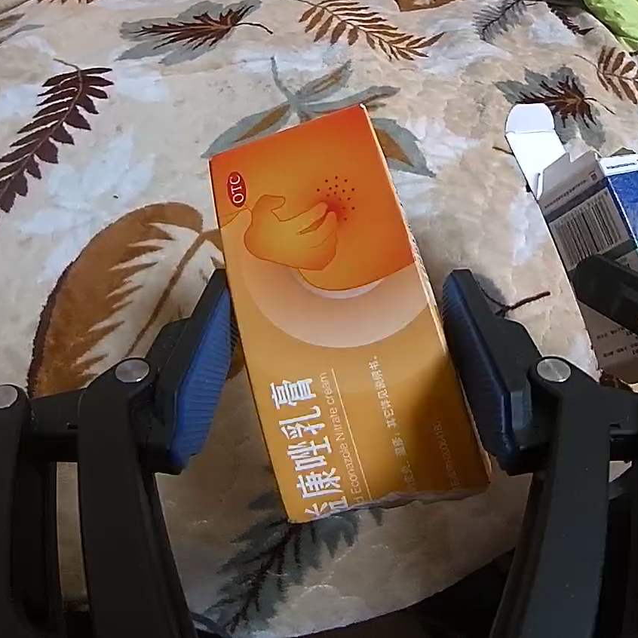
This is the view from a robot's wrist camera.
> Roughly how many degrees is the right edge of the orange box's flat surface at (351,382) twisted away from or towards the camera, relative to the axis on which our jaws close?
8 deg towards the camera
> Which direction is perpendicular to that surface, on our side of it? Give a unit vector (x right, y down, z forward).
x=-0.17, y=-0.20, z=-0.97
